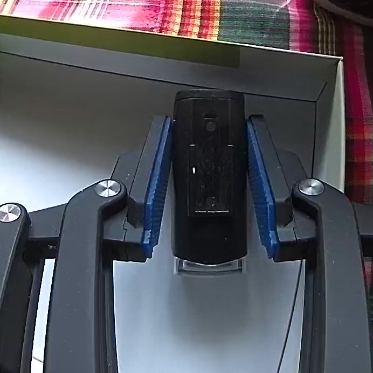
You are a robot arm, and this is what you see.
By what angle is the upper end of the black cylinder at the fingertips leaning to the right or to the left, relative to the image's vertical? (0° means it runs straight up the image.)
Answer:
right by 1°
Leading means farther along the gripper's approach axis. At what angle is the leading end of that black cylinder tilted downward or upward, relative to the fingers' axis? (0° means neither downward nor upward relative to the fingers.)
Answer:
up by 45°
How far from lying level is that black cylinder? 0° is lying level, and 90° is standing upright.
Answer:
7°
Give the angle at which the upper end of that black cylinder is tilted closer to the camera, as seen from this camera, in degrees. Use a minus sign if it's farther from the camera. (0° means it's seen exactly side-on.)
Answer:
-7
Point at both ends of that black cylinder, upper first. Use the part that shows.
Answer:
(211, 89) and (208, 264)
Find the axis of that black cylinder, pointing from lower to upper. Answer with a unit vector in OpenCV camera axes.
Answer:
(0.04, -1.00, 0.08)
